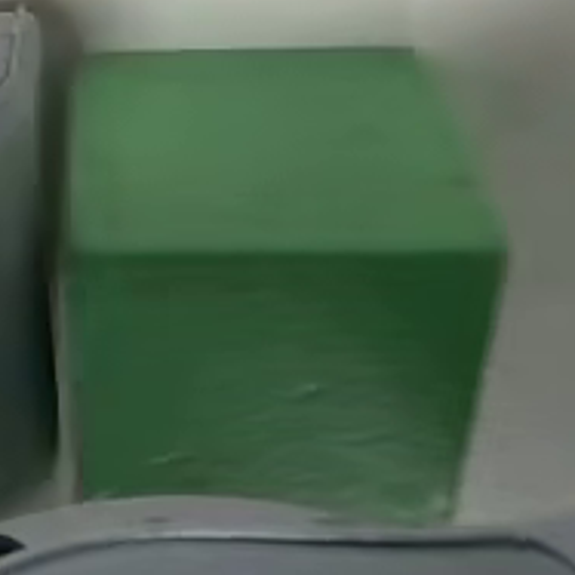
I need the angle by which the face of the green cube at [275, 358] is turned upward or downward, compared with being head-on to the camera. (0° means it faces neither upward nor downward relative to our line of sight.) down by 35°
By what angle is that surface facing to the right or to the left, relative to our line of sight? right by 7°
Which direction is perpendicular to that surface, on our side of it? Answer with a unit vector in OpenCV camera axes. [0.11, 0.53, -0.84]
